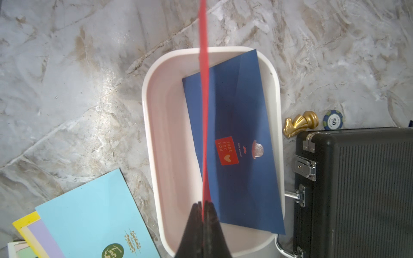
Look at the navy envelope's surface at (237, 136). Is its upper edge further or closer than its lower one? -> Closer
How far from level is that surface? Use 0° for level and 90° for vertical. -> 25 degrees
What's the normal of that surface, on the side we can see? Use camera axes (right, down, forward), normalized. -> x=-0.25, y=0.22, z=-0.94
